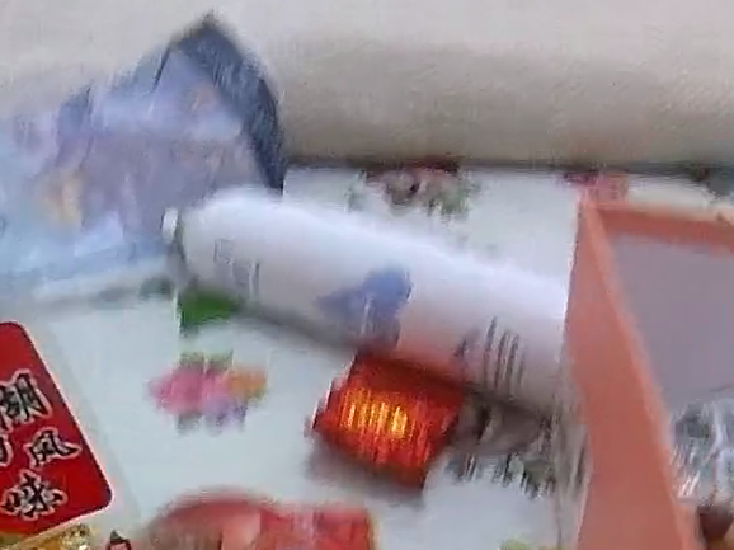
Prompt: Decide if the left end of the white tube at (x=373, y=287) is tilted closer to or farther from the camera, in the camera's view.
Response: Farther from the camera

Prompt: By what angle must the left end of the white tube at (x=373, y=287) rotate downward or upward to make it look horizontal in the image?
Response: Turn it 19° downward

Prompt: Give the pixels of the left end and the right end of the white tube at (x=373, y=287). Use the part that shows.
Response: (x=172, y=225) and (x=568, y=361)

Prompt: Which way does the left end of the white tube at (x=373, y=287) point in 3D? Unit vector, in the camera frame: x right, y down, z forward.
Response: (-0.86, -0.27, 0.43)

